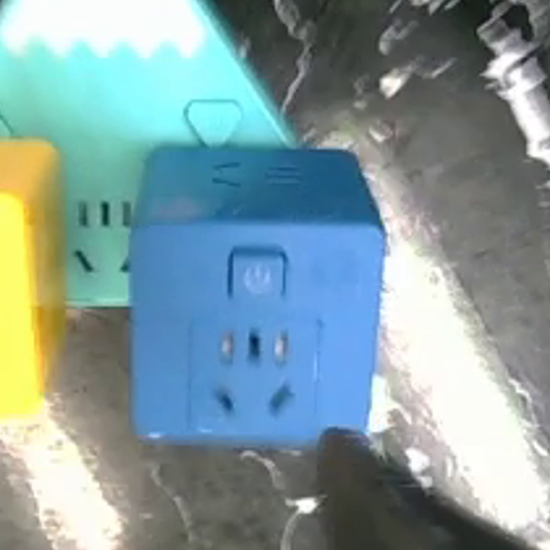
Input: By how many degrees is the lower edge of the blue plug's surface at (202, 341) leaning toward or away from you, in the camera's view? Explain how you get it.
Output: Normal (right, down, forward): x=0.03, y=0.40, z=-0.92
Result: 27 degrees away
